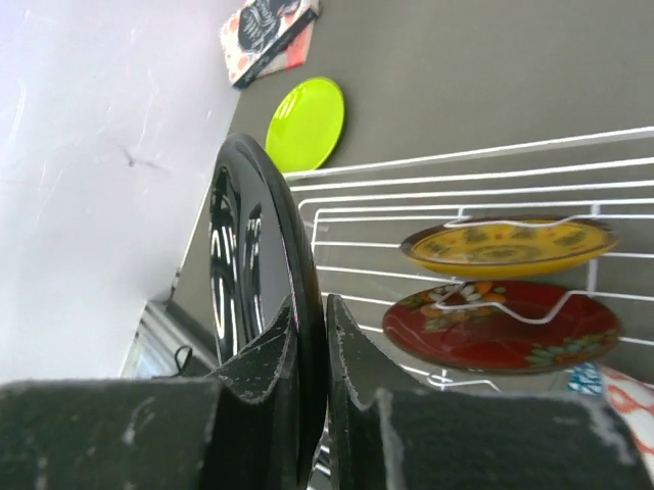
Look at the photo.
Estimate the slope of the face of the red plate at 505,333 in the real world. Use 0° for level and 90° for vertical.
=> 61°
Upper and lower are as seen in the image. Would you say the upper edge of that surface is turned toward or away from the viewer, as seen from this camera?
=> Away from the viewer
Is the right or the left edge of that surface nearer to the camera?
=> The right edge
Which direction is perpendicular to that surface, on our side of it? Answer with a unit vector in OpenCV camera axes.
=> [-0.22, -0.95, -0.22]
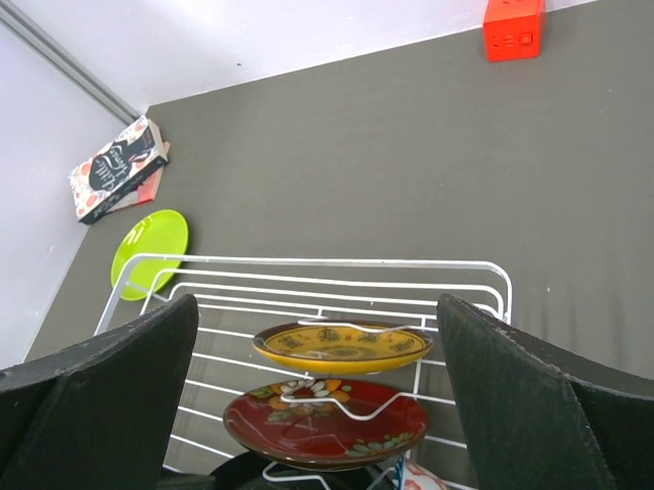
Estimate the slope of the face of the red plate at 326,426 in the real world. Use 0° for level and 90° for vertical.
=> 63°
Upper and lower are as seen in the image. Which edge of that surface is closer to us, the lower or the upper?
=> The lower edge
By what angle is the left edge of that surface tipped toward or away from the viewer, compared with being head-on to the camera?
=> 4° toward the viewer
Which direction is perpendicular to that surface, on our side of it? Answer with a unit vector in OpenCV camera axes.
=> [0.03, -1.00, -0.02]
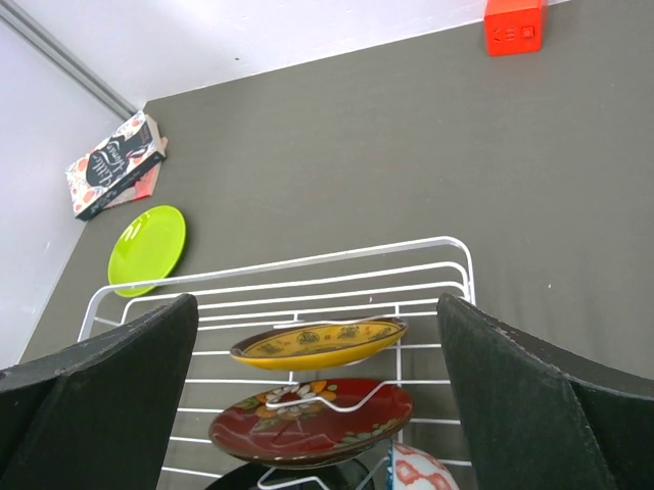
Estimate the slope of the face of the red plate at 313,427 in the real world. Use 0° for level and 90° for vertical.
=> 58°
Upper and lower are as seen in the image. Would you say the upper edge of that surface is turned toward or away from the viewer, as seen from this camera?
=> Away from the viewer
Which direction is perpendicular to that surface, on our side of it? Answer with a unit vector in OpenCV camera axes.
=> [-0.06, -0.99, -0.09]
